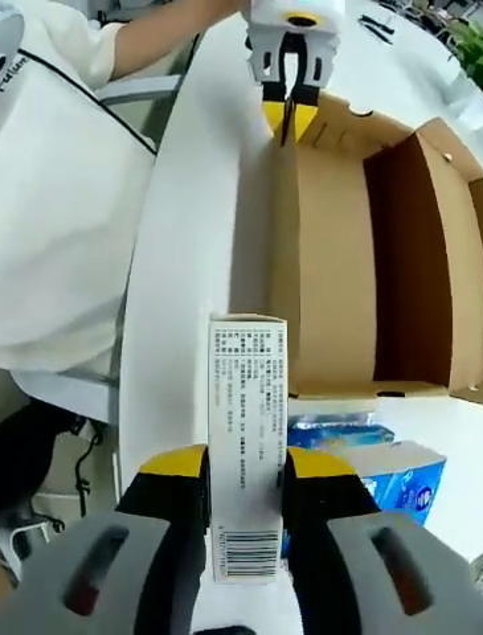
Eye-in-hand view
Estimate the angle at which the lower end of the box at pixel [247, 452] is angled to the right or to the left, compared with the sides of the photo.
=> to the right by 1 degree
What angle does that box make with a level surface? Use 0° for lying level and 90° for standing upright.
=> 5 degrees
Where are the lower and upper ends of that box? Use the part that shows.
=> [248, 584] and [245, 316]
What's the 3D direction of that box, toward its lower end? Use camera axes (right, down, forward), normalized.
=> x=0.02, y=0.98, z=-0.20
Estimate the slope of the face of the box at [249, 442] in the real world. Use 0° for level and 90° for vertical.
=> 10 degrees
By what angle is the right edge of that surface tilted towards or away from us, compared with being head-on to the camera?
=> away from us by 2 degrees
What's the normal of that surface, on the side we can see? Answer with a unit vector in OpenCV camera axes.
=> x=0.01, y=-0.20, z=-0.98
